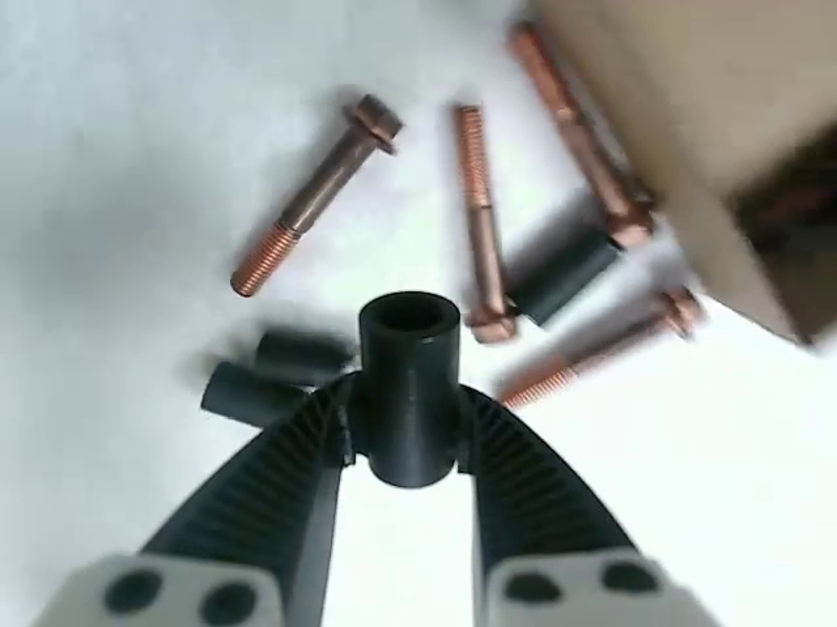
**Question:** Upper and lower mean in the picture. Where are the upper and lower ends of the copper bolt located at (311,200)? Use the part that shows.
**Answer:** (386,106) and (237,293)

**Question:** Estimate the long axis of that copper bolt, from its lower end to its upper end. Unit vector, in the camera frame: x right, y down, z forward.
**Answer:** (0.65, -0.70, -0.30)

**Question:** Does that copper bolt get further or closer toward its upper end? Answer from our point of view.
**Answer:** closer

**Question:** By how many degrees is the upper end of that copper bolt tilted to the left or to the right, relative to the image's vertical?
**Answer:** right by 39 degrees

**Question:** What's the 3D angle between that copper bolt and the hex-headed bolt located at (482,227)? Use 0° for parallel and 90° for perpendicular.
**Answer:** 50 degrees

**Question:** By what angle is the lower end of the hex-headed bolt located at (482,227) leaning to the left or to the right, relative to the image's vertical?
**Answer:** right by 7 degrees

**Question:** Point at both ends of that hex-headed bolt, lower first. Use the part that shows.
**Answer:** (496,342) and (466,105)

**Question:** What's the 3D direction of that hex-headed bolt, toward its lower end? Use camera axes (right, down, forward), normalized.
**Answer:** (0.15, 0.96, 0.22)

